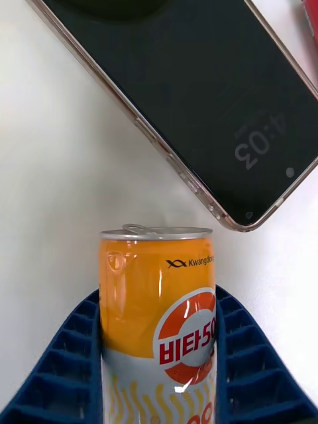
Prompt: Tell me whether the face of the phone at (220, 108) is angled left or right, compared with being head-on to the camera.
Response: Right

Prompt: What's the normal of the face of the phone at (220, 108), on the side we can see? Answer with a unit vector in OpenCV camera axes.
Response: x=0.21, y=-0.02, z=-0.98

